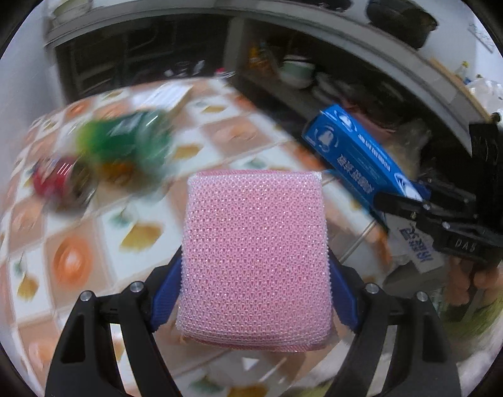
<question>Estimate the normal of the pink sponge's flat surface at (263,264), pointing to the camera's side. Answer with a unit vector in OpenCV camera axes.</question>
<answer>x=0.00, y=-0.38, z=-0.93</answer>
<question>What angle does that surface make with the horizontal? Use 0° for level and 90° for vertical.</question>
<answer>17 degrees.</answer>
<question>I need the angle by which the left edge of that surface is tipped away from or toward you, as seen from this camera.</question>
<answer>4 degrees toward.</answer>
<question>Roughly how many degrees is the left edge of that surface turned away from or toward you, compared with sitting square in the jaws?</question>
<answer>1 degree away.</answer>
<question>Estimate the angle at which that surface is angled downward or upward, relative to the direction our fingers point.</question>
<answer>37 degrees up.</answer>
